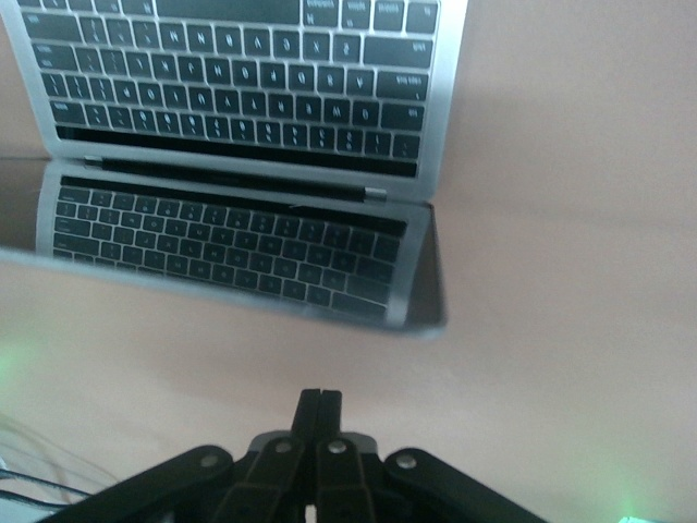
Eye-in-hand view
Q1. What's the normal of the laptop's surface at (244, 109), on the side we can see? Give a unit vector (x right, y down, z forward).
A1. x=-0.21, y=0.50, z=-0.84

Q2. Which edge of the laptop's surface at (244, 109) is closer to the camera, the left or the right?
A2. the right edge

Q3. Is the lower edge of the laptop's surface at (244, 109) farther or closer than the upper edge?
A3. farther

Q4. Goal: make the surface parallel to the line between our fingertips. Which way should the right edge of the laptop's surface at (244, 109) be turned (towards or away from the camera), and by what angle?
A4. turn it away from the camera by 12 degrees

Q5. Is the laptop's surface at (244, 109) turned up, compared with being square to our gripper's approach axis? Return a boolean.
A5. false

